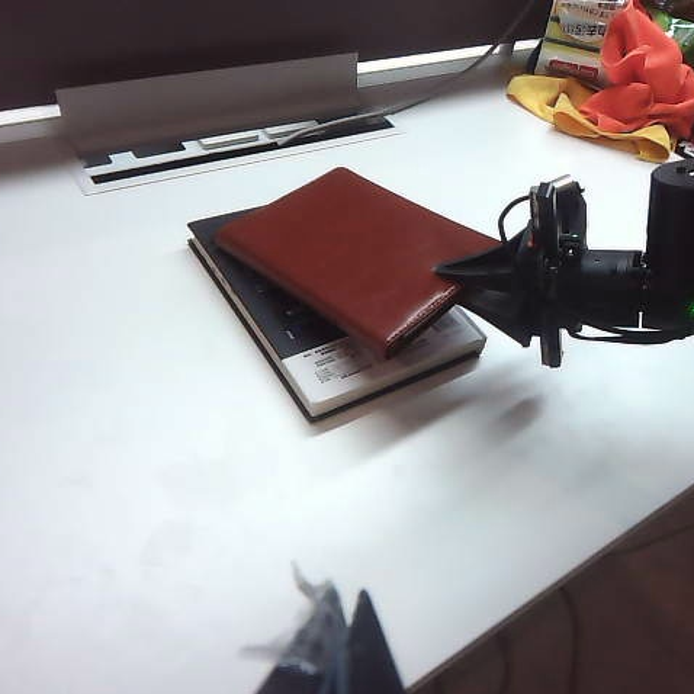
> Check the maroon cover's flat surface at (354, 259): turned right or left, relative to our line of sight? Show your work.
Normal (right, down, forward): [-0.11, -0.70, -0.71]
Result: left
